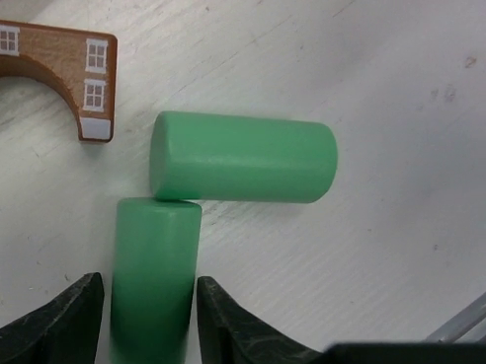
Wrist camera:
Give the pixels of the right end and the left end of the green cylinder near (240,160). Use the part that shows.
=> (336,167) and (150,153)
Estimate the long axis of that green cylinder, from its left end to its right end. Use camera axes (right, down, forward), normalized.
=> x=0.92, y=0.07, z=0.39
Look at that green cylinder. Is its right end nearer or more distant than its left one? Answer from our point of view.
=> more distant
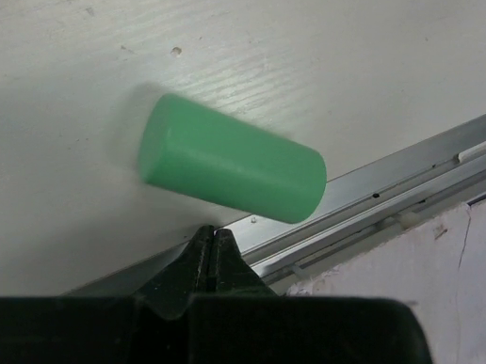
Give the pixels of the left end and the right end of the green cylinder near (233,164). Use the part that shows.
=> (143,133) and (322,195)
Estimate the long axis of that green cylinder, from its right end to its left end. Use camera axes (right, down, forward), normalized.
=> x=-0.87, y=-0.29, z=-0.40
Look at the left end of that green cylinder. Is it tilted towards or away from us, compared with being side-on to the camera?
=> towards
